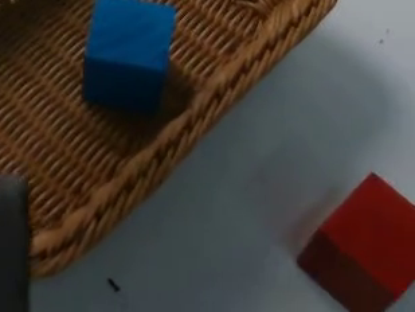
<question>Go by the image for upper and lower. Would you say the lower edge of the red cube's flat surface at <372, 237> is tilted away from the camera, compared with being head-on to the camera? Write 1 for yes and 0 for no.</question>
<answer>0</answer>
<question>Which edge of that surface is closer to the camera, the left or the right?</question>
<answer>The left edge</answer>
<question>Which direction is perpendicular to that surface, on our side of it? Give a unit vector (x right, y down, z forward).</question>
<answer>(0.18, -0.45, -0.87)</answer>
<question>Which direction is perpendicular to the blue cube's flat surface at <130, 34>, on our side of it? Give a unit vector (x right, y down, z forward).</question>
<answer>(0.18, -0.44, -0.88)</answer>
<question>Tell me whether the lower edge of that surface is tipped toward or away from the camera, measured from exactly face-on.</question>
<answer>Toward the camera</answer>
